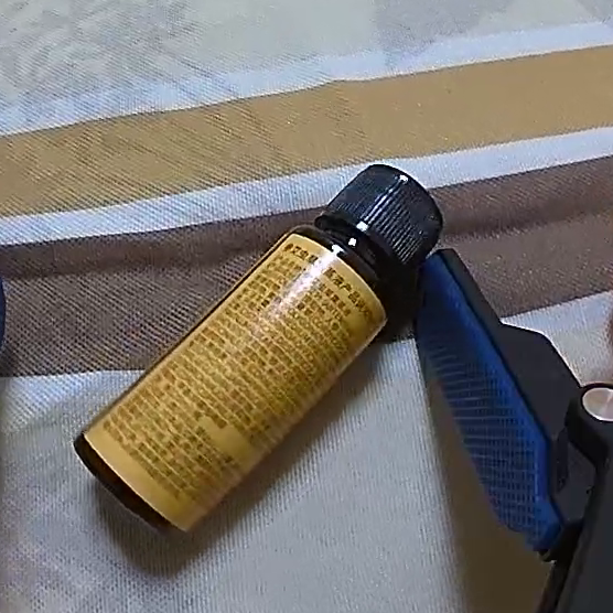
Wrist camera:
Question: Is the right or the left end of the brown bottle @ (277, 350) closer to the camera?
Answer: left

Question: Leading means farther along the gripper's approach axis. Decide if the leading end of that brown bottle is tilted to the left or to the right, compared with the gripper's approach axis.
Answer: right

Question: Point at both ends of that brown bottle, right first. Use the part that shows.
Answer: (427, 191) and (115, 497)

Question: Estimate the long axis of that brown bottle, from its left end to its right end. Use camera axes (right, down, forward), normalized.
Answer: [0.65, -0.67, 0.36]

